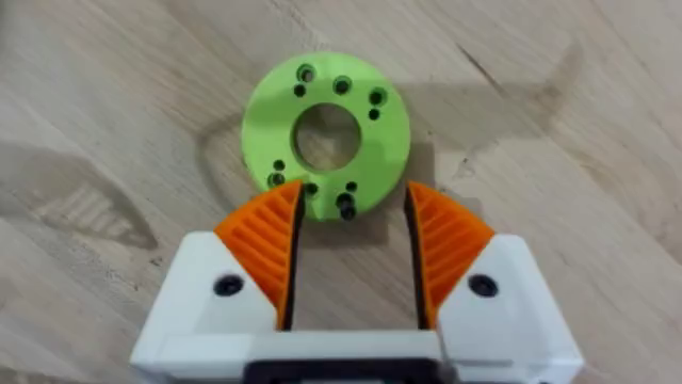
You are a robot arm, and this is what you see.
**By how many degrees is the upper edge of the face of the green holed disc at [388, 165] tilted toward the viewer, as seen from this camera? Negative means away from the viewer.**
6

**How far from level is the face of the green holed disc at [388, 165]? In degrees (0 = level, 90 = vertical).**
2 degrees

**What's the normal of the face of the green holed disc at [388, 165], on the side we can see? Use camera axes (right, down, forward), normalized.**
(0.01, 0.17, -0.99)

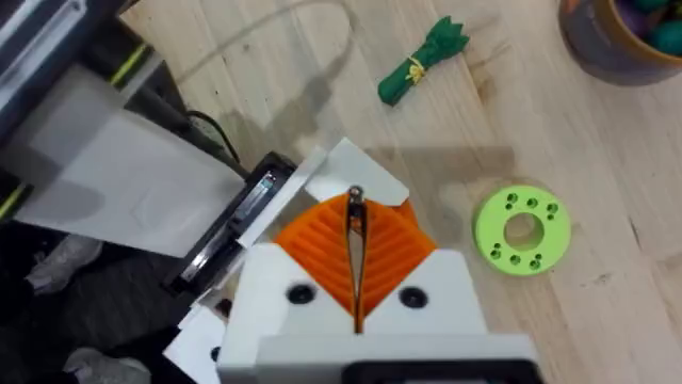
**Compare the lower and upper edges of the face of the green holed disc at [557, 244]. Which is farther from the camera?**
lower

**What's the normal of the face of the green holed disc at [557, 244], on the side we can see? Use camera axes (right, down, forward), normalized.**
(-0.13, 0.12, -0.98)

